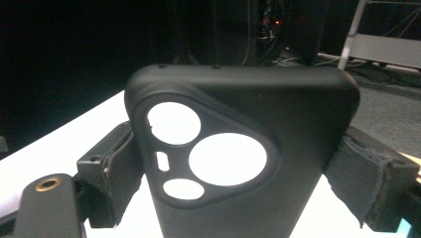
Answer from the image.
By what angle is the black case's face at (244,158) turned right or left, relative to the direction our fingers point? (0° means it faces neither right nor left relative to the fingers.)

Left by 1 degree

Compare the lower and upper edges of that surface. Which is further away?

Lower

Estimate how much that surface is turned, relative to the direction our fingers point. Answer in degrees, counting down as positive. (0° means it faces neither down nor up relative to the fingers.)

11

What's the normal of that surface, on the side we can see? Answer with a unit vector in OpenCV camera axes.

[-0.01, 0.48, -0.88]

